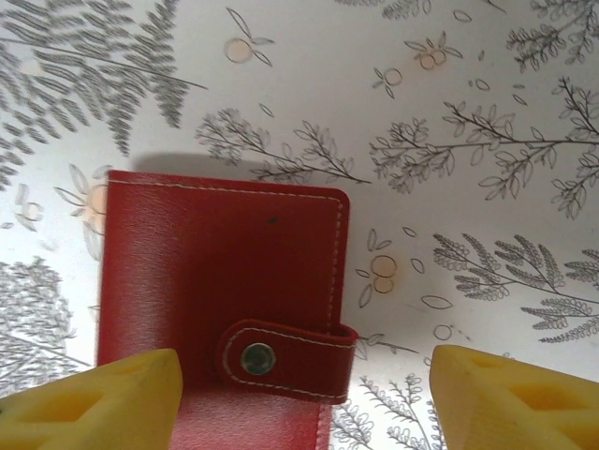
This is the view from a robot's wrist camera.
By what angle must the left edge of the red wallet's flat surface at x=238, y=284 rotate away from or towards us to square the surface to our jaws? turn it 1° towards us
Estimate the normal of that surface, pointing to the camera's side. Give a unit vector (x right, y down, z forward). x=-0.02, y=0.02, z=-1.00
